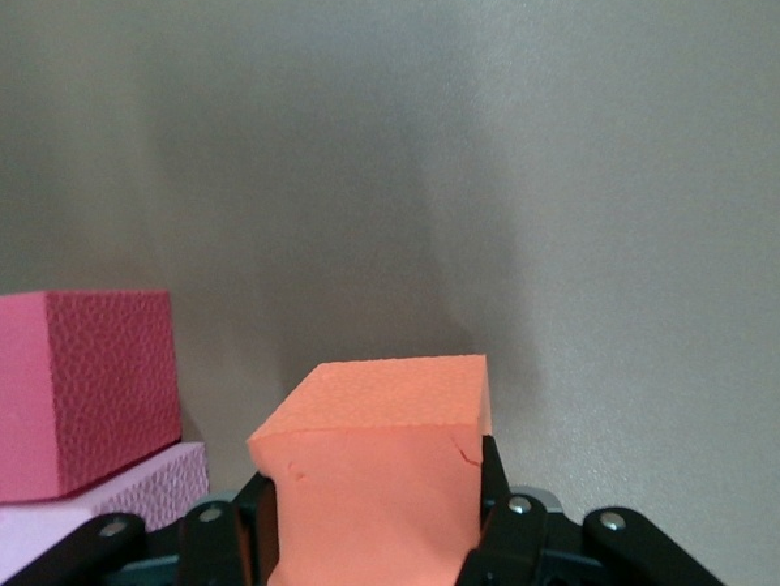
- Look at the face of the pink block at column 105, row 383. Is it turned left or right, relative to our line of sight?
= Right
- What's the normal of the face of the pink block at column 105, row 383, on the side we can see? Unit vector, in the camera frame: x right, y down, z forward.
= (0.98, -0.11, -0.16)
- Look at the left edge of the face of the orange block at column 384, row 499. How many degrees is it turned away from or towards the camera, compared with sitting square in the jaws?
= Away by 5°
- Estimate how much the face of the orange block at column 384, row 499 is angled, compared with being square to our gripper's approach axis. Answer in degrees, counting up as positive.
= 2
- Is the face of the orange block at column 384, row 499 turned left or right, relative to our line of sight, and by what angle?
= Left by 10°
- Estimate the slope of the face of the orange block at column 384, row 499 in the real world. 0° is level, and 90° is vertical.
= 6°
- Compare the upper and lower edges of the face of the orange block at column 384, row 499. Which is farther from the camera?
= Lower
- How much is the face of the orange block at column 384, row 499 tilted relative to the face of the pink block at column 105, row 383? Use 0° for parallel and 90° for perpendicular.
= 89°
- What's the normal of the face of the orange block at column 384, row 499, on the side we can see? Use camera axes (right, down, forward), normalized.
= (-0.14, 0.11, -0.98)
